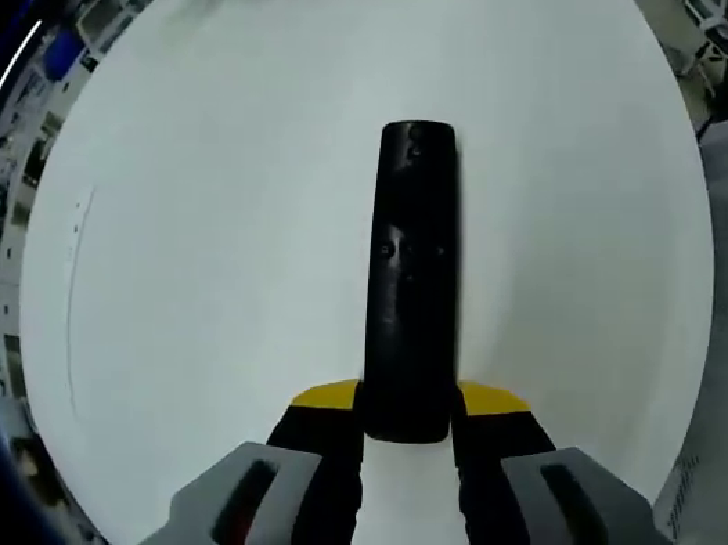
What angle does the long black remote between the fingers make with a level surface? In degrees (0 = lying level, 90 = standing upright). 0°
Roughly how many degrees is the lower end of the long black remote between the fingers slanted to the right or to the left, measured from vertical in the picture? 3° left
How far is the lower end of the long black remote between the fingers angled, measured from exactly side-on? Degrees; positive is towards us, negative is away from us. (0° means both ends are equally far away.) 6
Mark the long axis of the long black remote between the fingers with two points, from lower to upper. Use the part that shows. [407, 442] and [422, 121]
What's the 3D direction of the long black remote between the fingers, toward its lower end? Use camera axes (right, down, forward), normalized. (-0.08, 0.99, -0.10)
